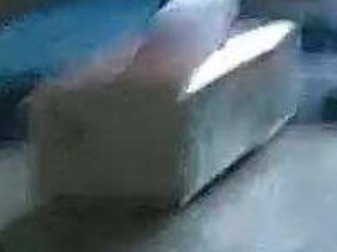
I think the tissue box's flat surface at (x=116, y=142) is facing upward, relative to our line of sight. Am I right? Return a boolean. false
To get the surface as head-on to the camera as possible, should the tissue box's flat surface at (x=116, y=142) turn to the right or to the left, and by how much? turn it 26 deg to the right
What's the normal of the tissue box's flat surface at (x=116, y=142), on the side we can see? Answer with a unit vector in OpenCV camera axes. [-0.41, 0.17, -0.90]
